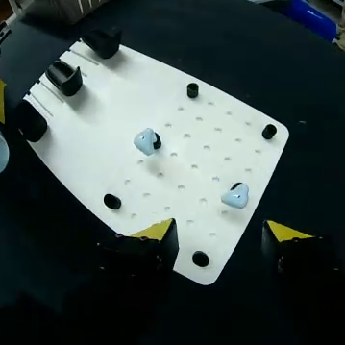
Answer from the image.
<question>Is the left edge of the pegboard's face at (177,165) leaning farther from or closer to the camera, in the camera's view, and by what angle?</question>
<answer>Farther by 4°.</answer>
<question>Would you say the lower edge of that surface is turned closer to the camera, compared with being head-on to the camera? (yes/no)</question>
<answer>Yes.</answer>
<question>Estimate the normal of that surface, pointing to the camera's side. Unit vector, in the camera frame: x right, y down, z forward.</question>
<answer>(-0.10, -0.24, -0.97)</answer>
